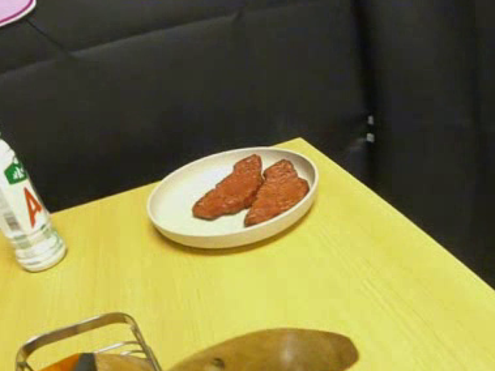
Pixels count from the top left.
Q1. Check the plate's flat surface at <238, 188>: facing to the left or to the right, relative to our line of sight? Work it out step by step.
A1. Normal (right, down, forward): (-0.32, -0.82, -0.49)
Result: to the left

